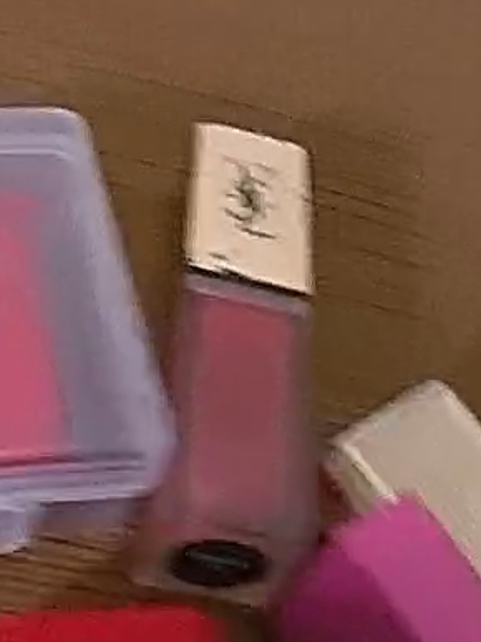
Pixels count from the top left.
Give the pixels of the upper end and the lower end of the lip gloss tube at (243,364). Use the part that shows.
(253,126) and (228,602)

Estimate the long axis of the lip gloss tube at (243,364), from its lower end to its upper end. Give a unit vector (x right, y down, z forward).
x=0.04, y=-0.80, z=0.60

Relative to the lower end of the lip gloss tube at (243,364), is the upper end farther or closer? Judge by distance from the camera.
Farther.

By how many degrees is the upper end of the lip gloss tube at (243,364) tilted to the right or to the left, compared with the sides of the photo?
3 degrees right.

